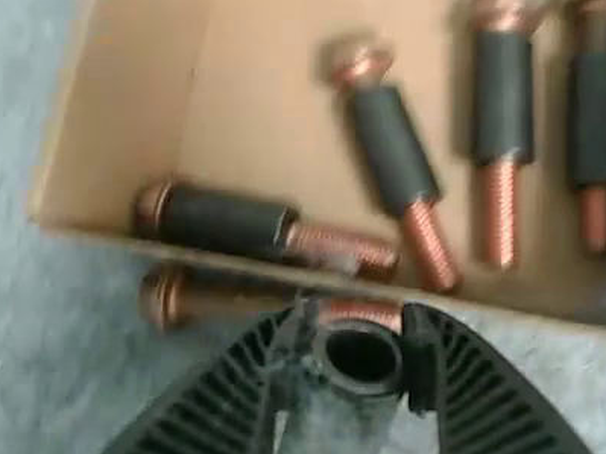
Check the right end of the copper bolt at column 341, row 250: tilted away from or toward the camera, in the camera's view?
toward
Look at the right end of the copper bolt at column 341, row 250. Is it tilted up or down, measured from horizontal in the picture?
down
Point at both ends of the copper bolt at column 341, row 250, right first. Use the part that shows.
column 397, row 263 and column 285, row 237
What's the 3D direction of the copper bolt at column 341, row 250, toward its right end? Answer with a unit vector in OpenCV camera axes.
x=0.93, y=0.22, z=-0.28
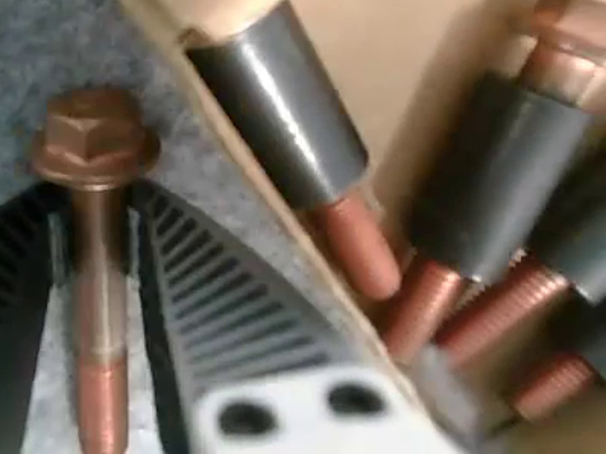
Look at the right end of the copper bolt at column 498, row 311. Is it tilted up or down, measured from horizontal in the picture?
up
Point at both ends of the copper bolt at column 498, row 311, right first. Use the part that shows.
column 555, row 267 and column 443, row 353
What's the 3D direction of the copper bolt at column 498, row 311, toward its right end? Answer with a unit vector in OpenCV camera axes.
x=0.74, y=-0.65, z=-0.18
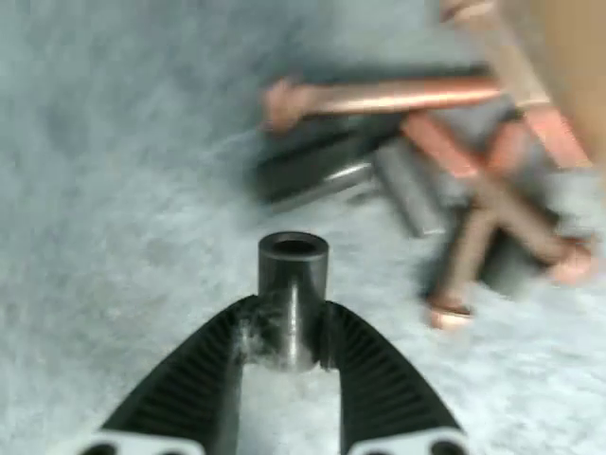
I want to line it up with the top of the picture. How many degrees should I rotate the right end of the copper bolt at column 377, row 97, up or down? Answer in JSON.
{"turn": "down", "degrees": 4}
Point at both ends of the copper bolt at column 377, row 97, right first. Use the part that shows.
column 500, row 88 and column 264, row 105
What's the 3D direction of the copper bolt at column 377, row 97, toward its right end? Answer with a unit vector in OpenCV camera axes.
x=1.00, y=-0.09, z=0.04
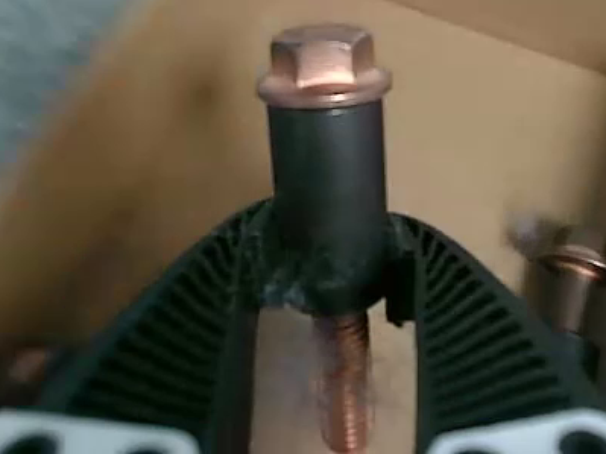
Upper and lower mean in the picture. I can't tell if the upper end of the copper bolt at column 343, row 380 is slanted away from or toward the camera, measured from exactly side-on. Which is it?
toward
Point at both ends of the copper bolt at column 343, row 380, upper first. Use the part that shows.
column 342, row 314 and column 343, row 452
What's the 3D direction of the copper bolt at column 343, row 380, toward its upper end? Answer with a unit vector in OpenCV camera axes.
x=-0.04, y=-0.80, z=-0.60
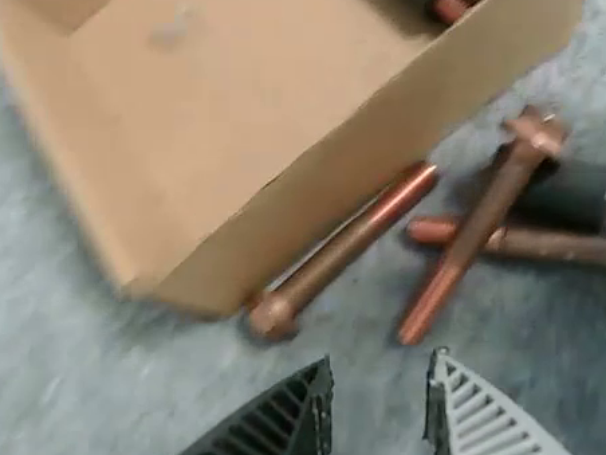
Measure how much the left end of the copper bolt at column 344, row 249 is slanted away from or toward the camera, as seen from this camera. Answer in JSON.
{"direction": "toward", "degrees": 2}
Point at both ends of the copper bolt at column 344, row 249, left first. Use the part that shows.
column 253, row 333 and column 434, row 165
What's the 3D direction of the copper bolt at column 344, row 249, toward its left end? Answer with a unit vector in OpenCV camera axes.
x=-0.73, y=0.68, z=0.00
